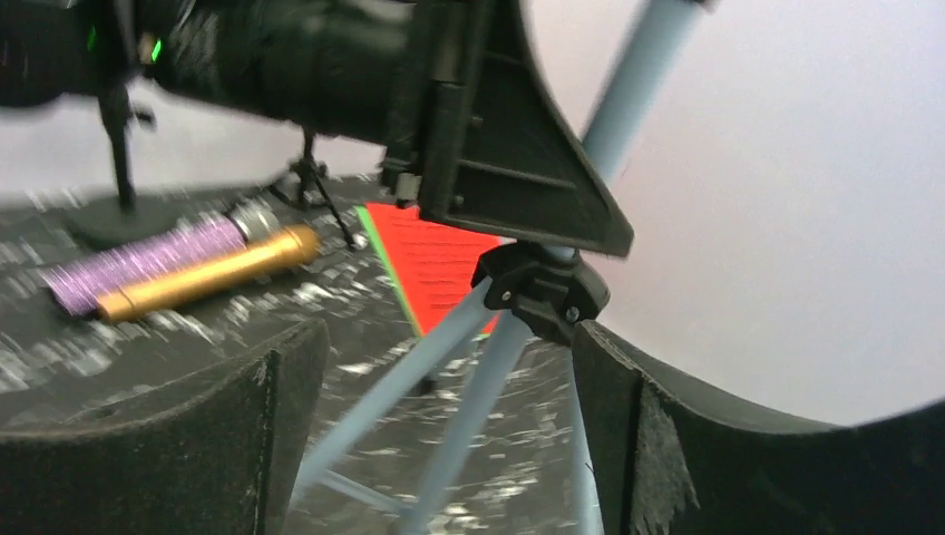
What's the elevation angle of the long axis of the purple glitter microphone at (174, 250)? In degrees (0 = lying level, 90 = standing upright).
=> 2 deg
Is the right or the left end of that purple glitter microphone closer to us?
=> the left end
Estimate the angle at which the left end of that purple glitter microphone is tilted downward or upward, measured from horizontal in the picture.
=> 19 deg downward
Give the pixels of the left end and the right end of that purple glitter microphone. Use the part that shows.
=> (51, 292) and (275, 216)
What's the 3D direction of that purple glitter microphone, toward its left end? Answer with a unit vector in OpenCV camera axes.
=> [-0.54, 0.36, -0.76]
